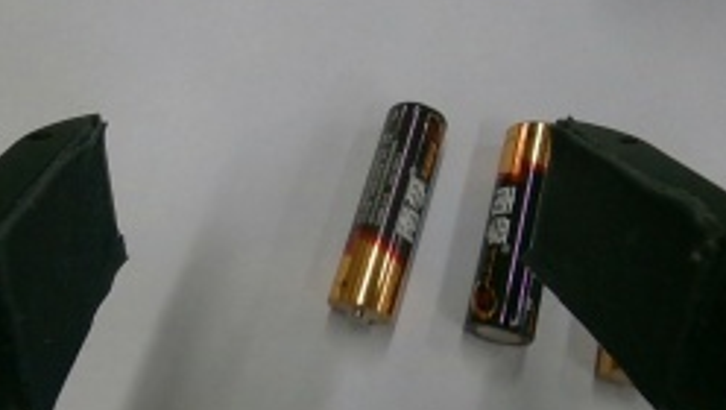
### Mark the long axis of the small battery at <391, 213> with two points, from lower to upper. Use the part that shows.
<361, 320> and <421, 104>

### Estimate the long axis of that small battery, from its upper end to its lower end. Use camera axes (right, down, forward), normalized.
x=-0.26, y=0.89, z=-0.39

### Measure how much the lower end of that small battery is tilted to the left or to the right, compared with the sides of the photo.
to the left by 15°

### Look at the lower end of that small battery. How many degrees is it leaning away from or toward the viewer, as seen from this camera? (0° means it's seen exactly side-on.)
toward the viewer by 23°

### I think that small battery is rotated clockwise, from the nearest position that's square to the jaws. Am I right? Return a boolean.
true

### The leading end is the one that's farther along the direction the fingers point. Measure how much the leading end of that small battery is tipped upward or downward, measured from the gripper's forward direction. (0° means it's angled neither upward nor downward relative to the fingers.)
upward by 52°

